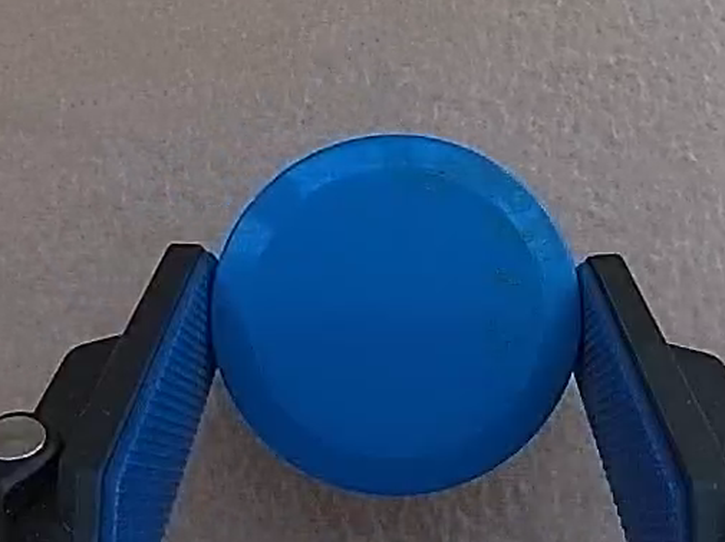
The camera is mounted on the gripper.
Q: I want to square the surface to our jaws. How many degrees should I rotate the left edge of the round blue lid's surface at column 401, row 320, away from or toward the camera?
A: 0 deg.
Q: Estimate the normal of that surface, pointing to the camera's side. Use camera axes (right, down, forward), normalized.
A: (-0.03, -0.04, -1.00)
